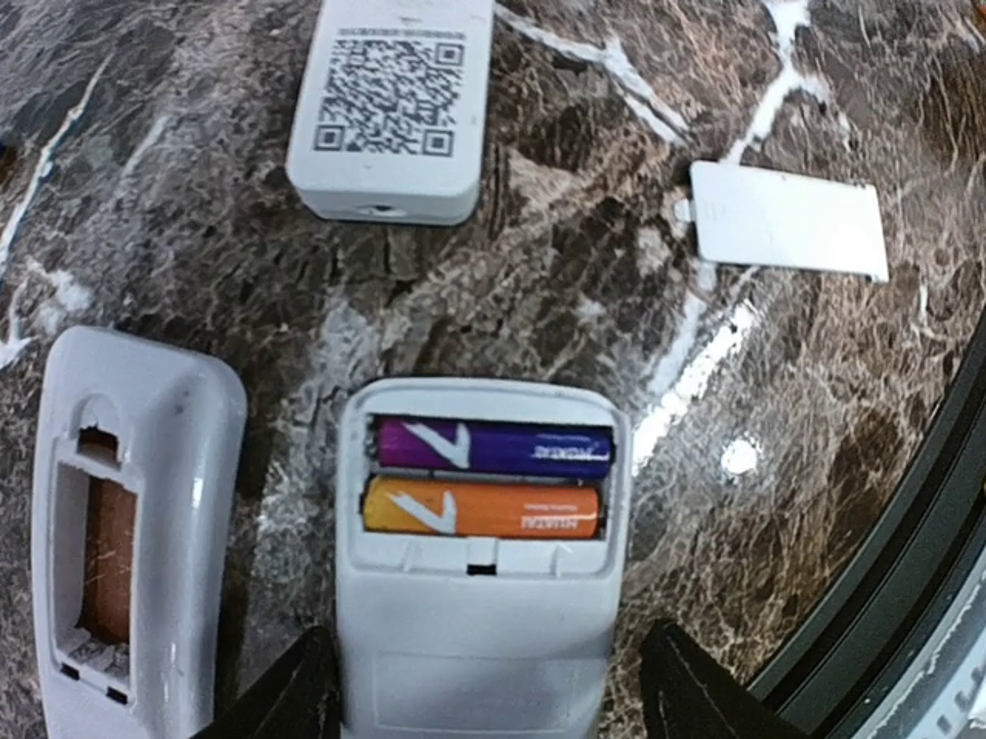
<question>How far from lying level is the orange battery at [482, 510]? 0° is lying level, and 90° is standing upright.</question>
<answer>1 degree.</answer>
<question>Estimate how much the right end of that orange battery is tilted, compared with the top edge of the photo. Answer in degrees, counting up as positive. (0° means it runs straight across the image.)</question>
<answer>-2</answer>
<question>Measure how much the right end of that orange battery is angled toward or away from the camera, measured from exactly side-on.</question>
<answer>3 degrees away.</answer>
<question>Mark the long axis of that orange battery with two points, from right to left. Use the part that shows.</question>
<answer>[600, 513] and [364, 504]</answer>
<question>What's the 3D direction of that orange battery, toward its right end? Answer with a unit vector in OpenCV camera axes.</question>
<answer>[1.00, 0.05, 0.06]</answer>
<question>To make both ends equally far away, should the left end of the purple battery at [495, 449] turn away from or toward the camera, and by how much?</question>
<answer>Turn it 4 degrees away from the camera.</answer>
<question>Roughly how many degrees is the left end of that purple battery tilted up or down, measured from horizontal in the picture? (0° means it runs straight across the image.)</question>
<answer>4 degrees up.</answer>
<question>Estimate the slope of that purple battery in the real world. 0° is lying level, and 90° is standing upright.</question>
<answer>1 degree.</answer>
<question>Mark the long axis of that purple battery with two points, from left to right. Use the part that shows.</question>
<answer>[378, 441] and [612, 455]</answer>
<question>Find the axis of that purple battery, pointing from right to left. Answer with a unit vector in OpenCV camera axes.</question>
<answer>[-1.00, -0.07, -0.05]</answer>
